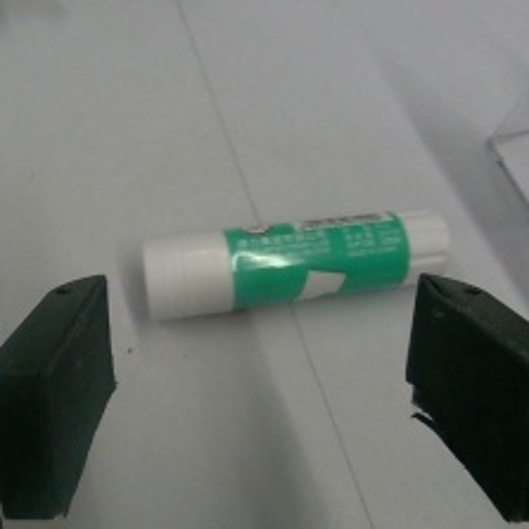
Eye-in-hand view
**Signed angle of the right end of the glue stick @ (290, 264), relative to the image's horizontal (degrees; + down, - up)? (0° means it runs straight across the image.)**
-9

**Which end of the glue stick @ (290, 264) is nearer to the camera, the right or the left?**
left

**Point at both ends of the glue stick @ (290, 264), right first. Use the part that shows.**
(447, 239) and (146, 287)

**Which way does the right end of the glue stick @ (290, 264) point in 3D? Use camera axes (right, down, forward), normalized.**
x=0.96, y=-0.15, z=0.23

